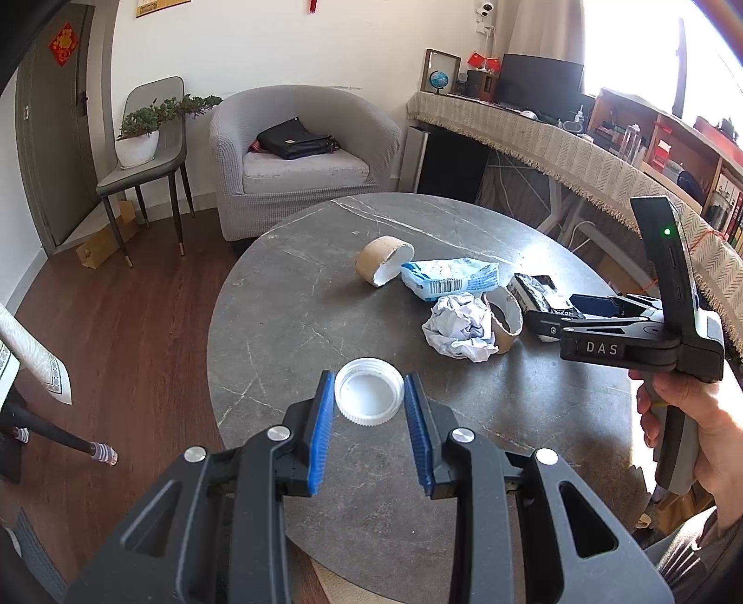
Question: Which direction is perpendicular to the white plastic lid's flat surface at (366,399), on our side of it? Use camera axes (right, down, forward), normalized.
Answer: [0.03, -0.51, -0.86]

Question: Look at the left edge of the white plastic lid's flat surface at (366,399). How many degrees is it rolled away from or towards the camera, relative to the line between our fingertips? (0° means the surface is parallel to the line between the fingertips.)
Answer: 1 degree towards the camera

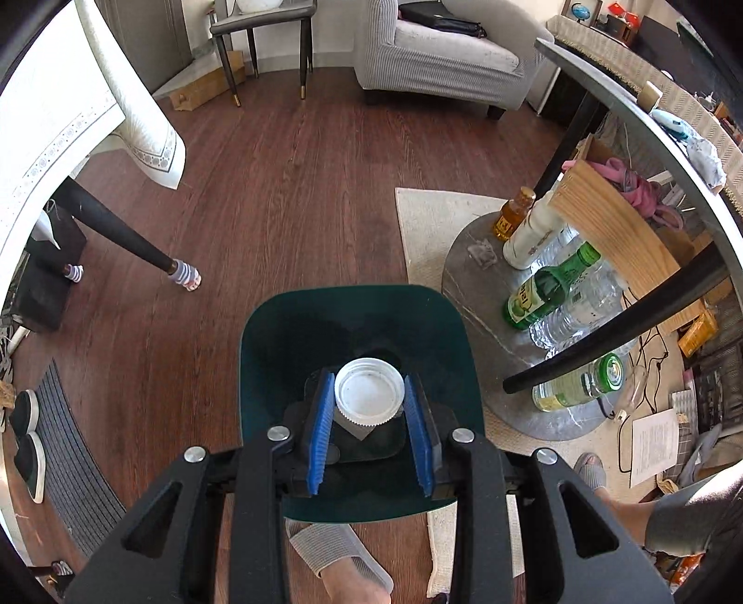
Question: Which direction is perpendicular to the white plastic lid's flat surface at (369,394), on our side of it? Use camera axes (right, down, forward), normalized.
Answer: [0.01, -0.39, -0.92]

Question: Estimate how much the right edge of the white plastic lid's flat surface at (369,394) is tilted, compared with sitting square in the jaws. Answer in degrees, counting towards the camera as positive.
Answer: 1

